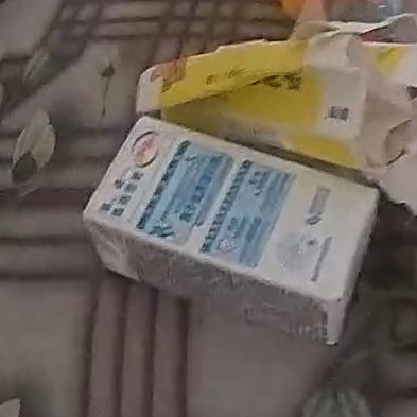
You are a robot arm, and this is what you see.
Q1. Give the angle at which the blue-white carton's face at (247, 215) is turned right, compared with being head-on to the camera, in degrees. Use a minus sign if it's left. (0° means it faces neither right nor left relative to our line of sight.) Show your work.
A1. Normal (right, down, forward): x=-0.14, y=-0.55, z=-0.82
Result: -6

